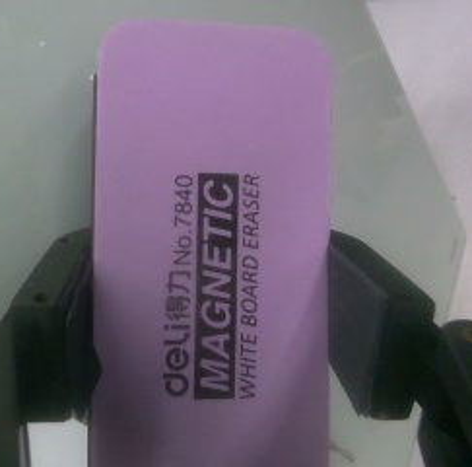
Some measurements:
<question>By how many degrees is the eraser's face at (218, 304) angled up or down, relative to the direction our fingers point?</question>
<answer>20° up.</answer>
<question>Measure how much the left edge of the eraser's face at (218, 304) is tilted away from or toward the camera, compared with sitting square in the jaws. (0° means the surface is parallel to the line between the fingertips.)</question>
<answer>4° toward.</answer>
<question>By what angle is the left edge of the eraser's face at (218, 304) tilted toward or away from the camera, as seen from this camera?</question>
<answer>11° toward.</answer>
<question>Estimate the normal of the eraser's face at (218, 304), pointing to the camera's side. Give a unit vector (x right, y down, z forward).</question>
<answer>[0.23, -0.05, -0.97]</answer>
